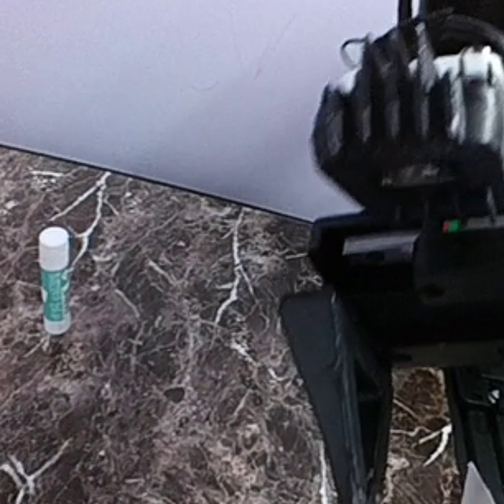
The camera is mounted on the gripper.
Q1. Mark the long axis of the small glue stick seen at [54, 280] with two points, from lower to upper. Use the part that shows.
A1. [58, 333] and [54, 227]

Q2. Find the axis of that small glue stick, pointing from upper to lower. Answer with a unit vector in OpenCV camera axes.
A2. x=-0.19, y=0.81, z=0.56

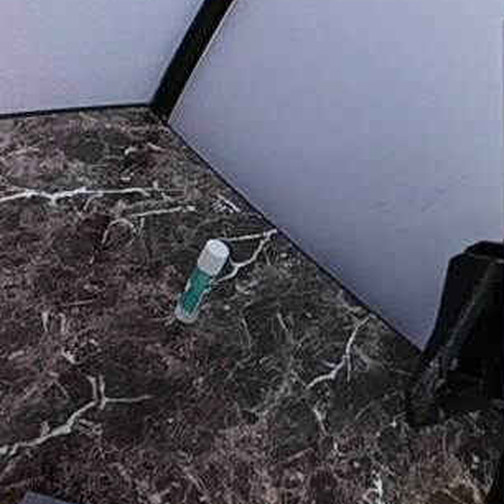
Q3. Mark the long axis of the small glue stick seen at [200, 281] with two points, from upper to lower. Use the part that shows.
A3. [222, 241] and [180, 321]

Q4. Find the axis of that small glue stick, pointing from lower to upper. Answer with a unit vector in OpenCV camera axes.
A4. x=0.45, y=-0.73, z=-0.51

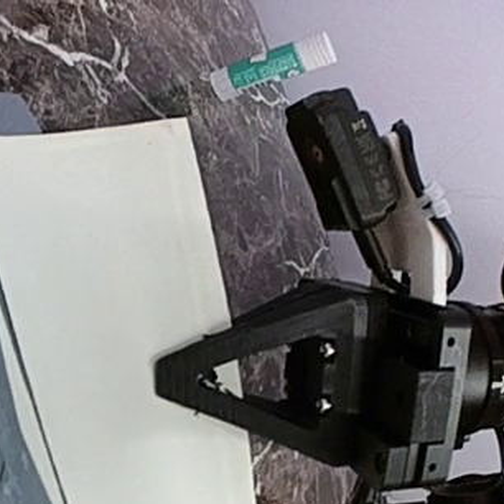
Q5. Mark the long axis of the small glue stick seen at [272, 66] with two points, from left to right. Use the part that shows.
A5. [212, 85] and [333, 48]

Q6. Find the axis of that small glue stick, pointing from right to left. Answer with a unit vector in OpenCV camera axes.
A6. x=-0.92, y=0.21, z=0.32

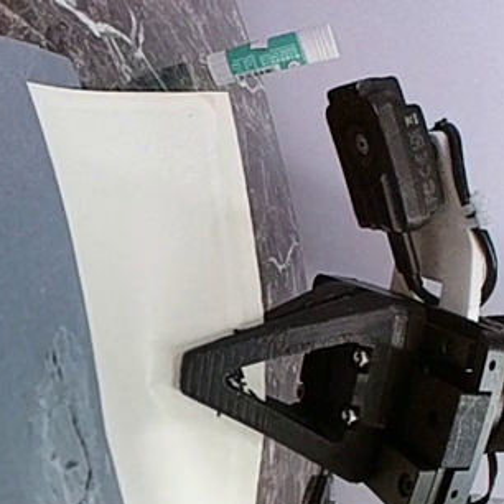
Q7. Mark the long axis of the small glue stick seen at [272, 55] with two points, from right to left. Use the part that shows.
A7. [334, 40] and [210, 71]

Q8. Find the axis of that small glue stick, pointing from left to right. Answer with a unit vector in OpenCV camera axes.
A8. x=0.95, y=-0.15, z=-0.26

